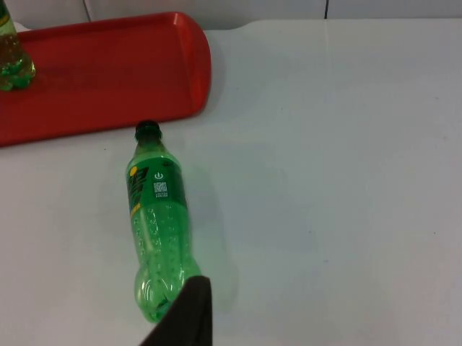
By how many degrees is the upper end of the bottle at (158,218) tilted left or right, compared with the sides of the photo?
Left by 6°.
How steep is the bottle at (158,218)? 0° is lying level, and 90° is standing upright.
3°.
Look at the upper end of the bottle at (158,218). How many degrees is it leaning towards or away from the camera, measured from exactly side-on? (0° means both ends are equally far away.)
Away from the camera by 35°.
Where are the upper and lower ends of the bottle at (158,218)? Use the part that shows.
(147,120) and (169,320)
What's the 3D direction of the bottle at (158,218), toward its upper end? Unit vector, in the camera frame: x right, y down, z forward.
(-0.19, -0.77, 0.60)
